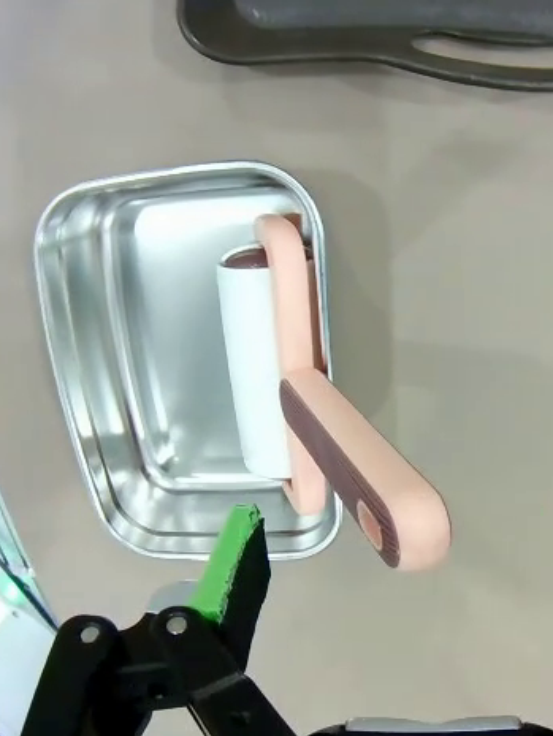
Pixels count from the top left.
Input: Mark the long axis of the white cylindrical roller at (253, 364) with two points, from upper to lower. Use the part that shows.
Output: (241, 246) and (271, 480)
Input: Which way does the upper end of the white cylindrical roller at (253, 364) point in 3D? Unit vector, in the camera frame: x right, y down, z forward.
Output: x=-0.11, y=-0.93, z=-0.34
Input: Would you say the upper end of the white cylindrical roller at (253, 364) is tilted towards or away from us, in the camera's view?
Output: towards us
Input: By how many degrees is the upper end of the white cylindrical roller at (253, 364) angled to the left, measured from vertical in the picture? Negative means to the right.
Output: 7
